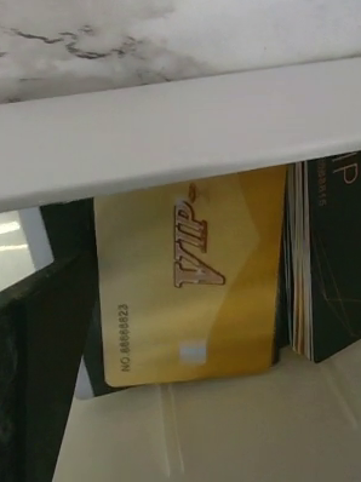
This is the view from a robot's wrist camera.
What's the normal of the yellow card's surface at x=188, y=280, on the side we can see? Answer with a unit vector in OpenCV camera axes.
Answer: [0.09, 0.44, -0.89]
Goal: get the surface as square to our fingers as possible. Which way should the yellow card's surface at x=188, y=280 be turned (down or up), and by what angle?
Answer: turn it 29° down
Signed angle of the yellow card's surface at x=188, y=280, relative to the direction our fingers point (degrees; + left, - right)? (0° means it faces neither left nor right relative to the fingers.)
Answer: -14
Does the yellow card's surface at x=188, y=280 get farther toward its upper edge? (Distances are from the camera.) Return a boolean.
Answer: false
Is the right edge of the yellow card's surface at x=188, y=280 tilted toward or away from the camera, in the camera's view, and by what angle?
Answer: 7° away
